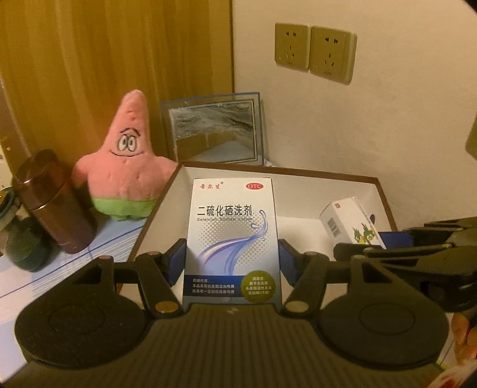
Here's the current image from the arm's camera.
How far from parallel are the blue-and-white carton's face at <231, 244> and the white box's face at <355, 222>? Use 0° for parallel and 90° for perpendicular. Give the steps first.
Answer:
Normal (right, down, forward): x=0.00, y=-0.53, z=-0.85
Other normal: x=0.11, y=-0.59, z=-0.80
Result: 8°
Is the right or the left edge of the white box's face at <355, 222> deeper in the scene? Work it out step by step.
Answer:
Normal (right, down, forward): x=0.11, y=-0.59, z=-0.80
Result: Right
